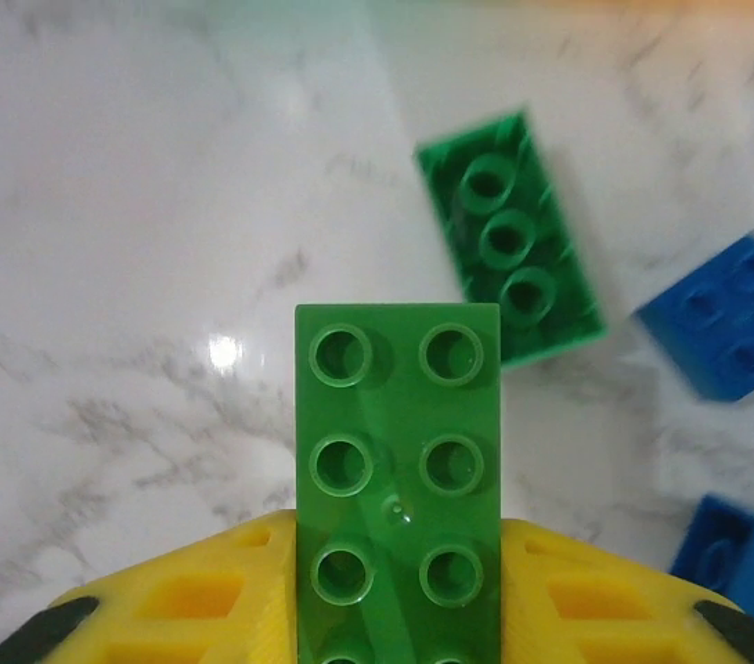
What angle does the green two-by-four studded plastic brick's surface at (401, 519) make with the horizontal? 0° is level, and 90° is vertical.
5°

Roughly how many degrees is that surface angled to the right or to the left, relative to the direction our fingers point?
5° left

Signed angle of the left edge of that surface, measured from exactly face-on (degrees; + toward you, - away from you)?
-4

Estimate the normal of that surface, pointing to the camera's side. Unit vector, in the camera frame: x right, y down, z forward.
(-0.12, -0.07, -0.99)

